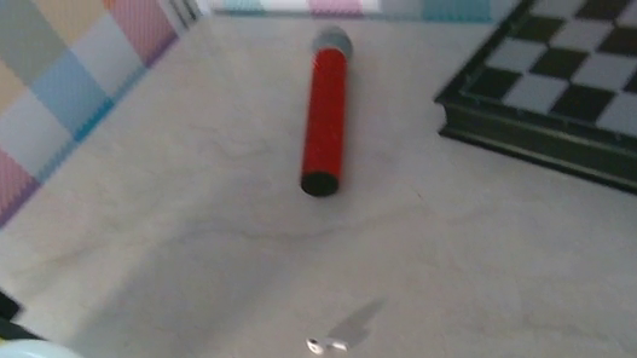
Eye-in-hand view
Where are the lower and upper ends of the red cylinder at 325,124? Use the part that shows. 319,196 and 331,45
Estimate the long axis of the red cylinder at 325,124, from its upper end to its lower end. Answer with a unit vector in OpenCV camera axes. (-0.06, 0.75, -0.66)
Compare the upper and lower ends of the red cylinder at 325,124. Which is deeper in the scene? the upper end
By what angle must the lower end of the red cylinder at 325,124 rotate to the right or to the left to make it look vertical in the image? turn it 5 degrees to the right
